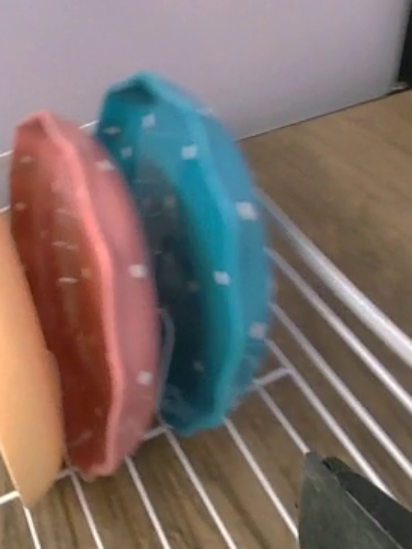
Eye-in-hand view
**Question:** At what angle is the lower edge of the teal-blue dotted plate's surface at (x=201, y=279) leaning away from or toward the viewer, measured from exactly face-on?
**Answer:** away by 6 deg

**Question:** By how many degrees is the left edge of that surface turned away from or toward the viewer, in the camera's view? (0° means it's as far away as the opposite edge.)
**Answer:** away by 66 deg

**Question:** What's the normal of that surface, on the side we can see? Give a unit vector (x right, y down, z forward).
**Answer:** x=-0.91, y=0.04, z=-0.42

